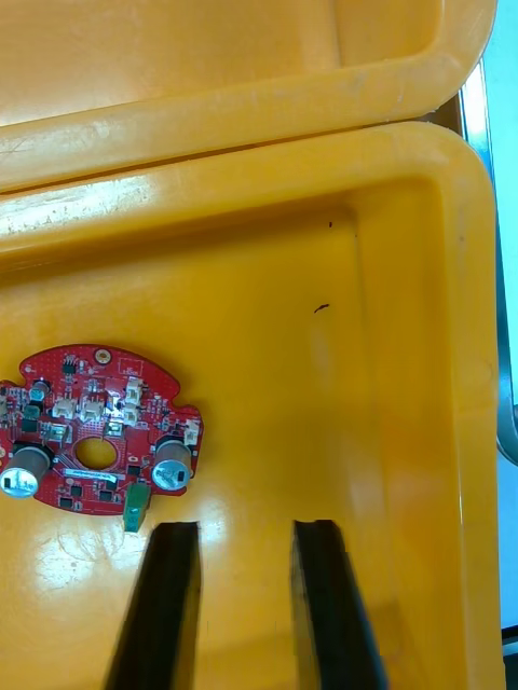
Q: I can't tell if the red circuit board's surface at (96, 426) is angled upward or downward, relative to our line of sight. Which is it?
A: down
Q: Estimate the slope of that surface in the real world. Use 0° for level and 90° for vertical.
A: 3°
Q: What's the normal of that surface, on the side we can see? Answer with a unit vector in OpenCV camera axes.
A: [0.10, 0.31, -0.94]
